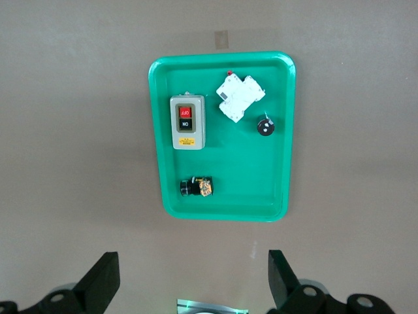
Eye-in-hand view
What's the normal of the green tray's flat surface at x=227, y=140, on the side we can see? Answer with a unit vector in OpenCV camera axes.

(-0.15, 0.33, -0.93)

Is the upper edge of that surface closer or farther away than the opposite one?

closer

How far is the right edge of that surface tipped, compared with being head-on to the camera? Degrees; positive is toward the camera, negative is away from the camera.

5

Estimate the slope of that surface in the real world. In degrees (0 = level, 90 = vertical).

0 degrees

